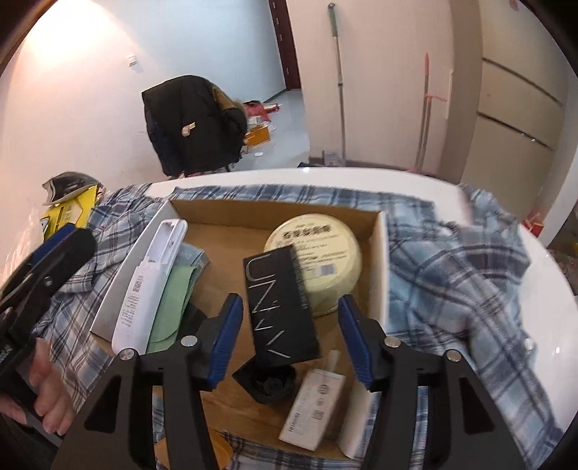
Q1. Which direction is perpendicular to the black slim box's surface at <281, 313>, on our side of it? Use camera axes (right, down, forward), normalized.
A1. x=-0.19, y=-0.51, z=-0.84

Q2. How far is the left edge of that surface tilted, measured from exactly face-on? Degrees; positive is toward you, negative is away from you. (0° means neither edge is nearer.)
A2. -13

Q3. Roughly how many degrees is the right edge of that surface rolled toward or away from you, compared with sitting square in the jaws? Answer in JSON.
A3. {"direction": "toward", "degrees": 11}

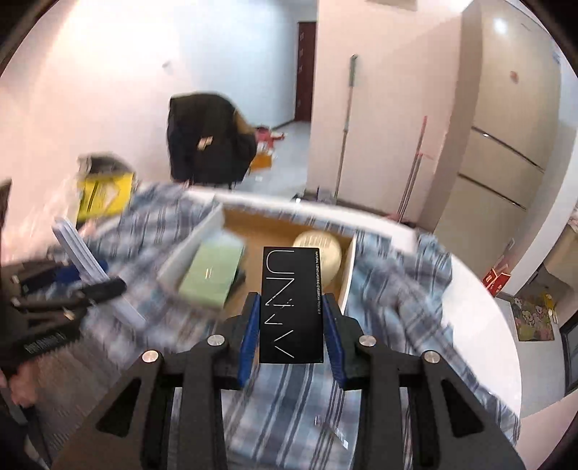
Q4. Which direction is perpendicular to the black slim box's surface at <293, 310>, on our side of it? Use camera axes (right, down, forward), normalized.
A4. x=0.02, y=-0.49, z=-0.87

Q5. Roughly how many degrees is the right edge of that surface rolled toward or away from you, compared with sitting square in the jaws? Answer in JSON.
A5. {"direction": "none", "degrees": 0}

